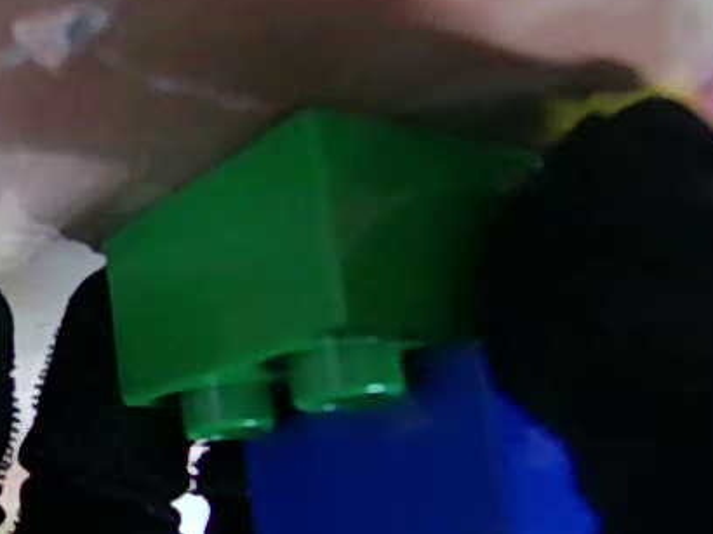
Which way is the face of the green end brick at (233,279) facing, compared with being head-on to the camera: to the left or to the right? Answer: to the left
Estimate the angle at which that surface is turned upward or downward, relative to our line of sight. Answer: 3 deg upward
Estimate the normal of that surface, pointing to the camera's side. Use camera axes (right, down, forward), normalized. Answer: (-0.65, -0.05, -0.76)
